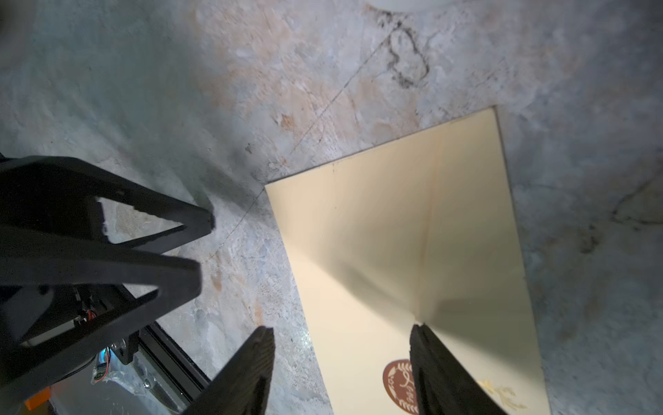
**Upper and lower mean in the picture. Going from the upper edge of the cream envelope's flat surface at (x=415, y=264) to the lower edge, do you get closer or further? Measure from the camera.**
further

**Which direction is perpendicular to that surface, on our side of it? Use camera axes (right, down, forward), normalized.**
x=-0.41, y=0.25, z=-0.88

